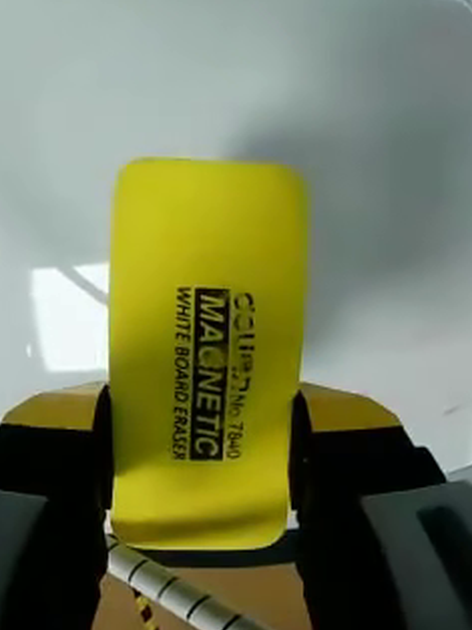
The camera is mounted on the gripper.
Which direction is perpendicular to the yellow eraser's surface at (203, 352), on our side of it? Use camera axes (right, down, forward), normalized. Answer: (0.11, 0.08, -0.99)
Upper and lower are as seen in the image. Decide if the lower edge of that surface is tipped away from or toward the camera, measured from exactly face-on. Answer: away from the camera
